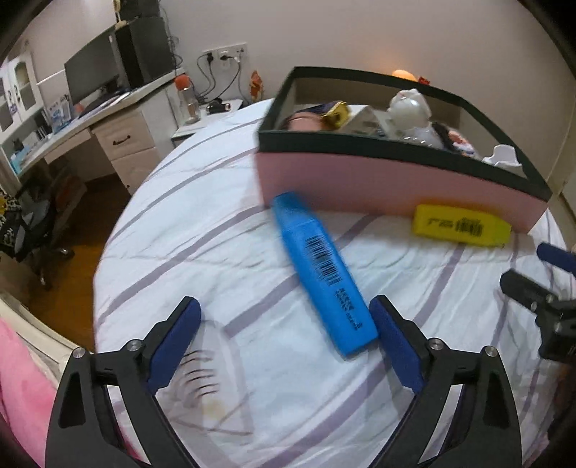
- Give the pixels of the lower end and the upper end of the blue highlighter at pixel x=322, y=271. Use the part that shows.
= x=362, y=348 and x=280, y=194
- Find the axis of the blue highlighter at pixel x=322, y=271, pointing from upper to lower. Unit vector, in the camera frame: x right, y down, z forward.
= [0.39, 0.76, -0.52]
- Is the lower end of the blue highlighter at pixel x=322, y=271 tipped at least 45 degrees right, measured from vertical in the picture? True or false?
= false
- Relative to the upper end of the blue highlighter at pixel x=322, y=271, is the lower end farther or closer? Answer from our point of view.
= closer
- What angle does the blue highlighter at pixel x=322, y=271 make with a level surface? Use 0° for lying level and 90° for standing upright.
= 4 degrees
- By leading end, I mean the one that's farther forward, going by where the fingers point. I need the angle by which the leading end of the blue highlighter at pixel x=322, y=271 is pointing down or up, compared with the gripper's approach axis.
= up by 40 degrees
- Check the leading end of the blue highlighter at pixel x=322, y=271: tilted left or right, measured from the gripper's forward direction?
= left
